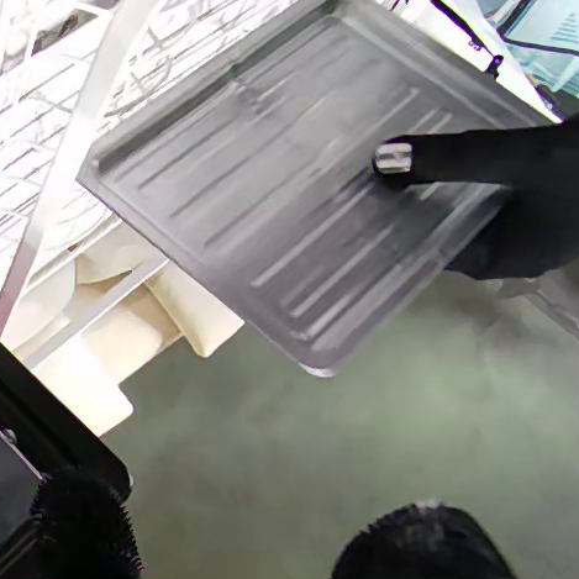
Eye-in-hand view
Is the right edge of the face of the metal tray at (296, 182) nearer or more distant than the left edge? more distant
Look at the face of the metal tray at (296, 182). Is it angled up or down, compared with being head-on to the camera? up
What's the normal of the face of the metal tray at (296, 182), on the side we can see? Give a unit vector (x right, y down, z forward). x=0.43, y=-0.52, z=-0.74
